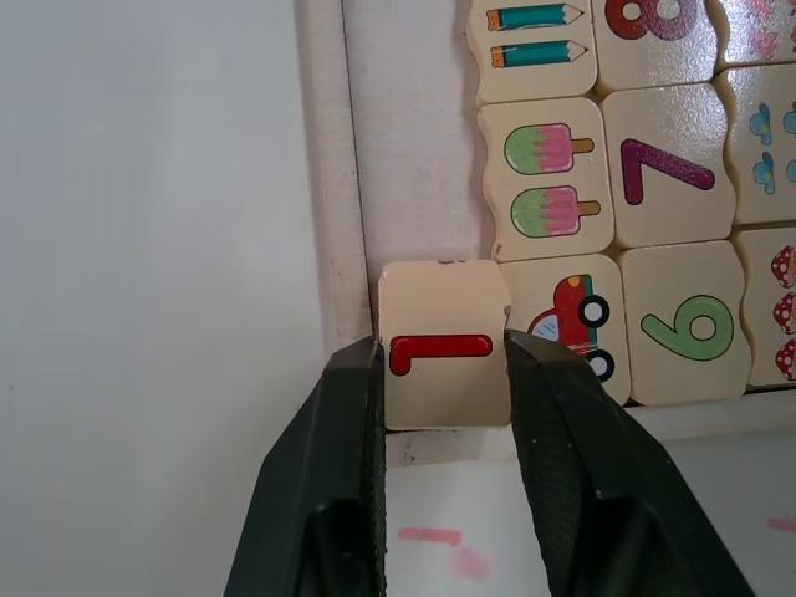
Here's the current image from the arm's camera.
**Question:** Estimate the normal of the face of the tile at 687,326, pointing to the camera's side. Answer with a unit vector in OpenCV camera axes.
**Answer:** x=0.02, y=0.01, z=-1.00

